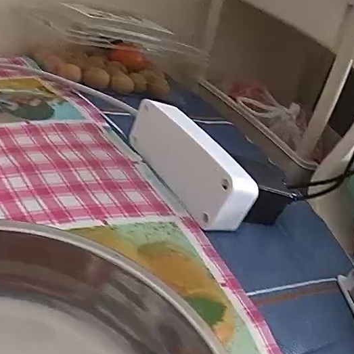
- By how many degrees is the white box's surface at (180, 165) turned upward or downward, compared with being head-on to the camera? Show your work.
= Normal (right, down, forward): [-0.72, -0.07, -0.69]
Result: up by 7°
